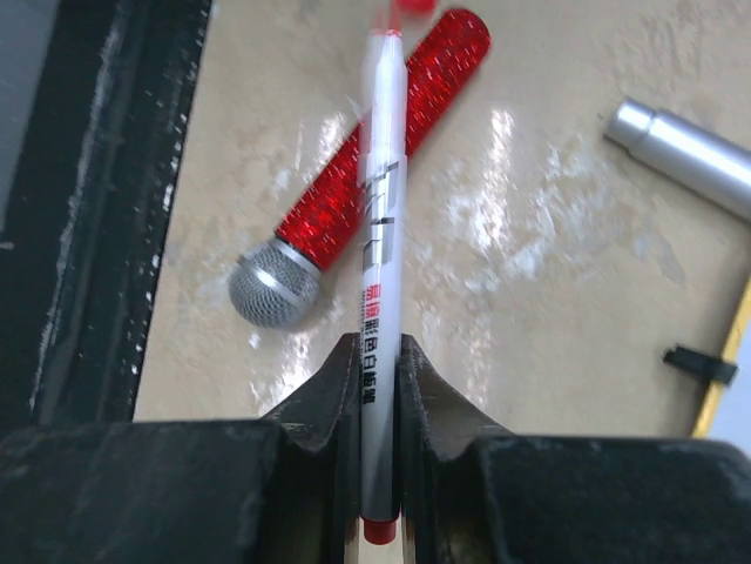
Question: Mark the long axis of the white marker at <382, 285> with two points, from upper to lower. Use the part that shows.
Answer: <392, 25> and <373, 543>

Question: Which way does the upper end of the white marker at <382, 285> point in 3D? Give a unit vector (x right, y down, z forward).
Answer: (0.04, -1.00, 0.03)

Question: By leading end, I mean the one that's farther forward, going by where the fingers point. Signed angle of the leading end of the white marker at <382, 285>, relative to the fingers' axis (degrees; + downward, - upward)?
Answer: -39

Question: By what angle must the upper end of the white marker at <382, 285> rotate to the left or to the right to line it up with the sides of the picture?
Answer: Turn it left by 2 degrees.

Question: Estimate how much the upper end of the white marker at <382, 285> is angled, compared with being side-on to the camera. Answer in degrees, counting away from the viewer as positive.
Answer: 2

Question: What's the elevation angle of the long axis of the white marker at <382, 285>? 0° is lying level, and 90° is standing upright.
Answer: 7 degrees.

